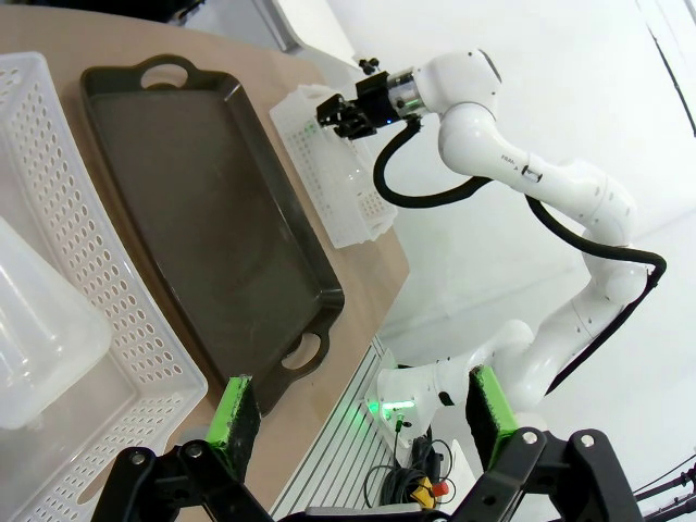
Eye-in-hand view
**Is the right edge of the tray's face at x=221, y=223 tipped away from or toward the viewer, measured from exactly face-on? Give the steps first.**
Normal (right, down, forward): x=0.85, y=-0.32, z=-0.42
Result: away

